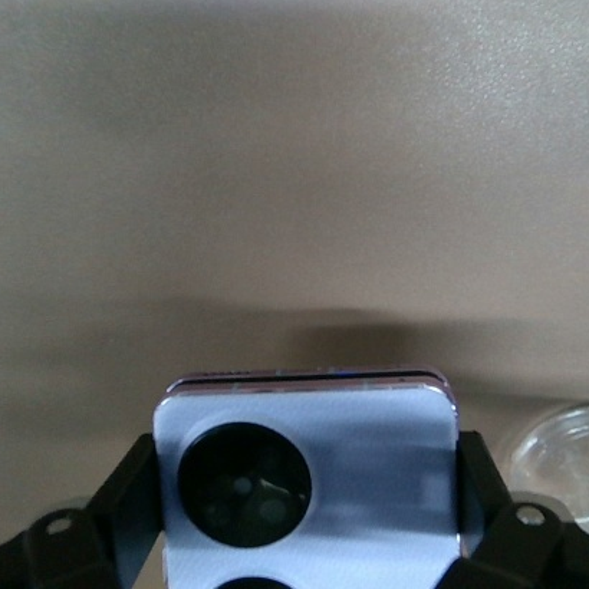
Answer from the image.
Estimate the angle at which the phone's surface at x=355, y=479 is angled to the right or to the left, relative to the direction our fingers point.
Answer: 0 deg
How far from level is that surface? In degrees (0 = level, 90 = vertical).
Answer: 14 deg
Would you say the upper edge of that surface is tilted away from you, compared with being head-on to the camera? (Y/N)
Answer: N
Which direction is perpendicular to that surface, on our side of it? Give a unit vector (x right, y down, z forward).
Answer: (-0.08, 0.17, -0.98)
